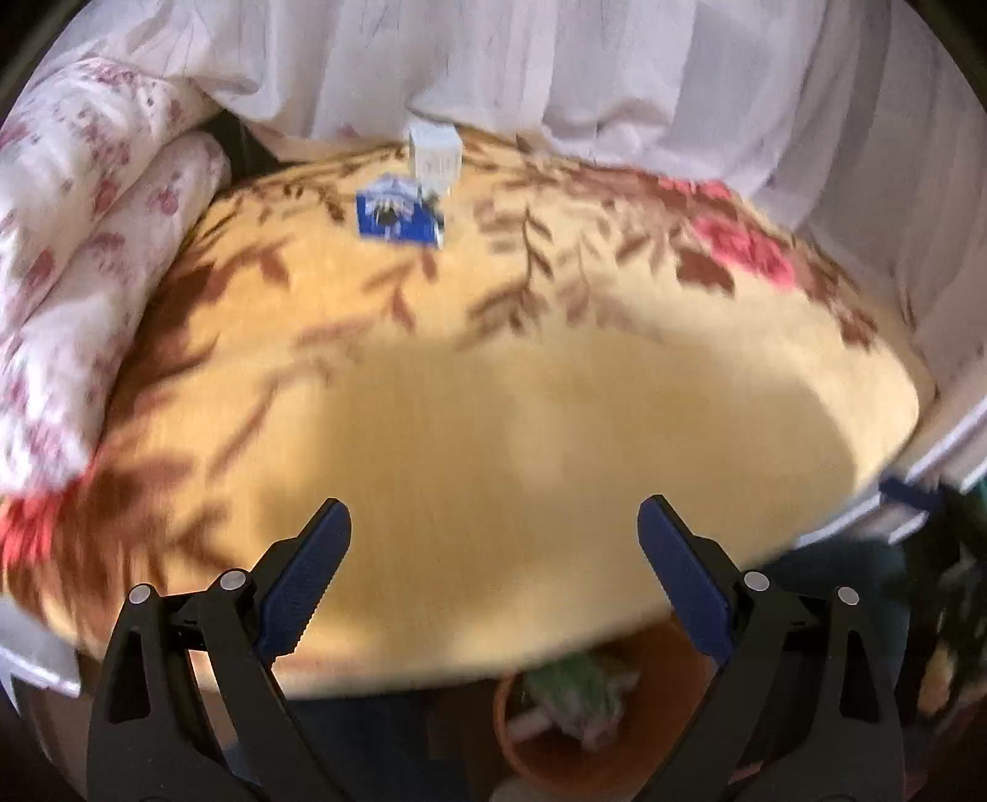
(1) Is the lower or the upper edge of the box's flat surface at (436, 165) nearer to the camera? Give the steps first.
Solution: Normal (right, down, forward): [0.27, 0.85, -0.45]
Result: upper
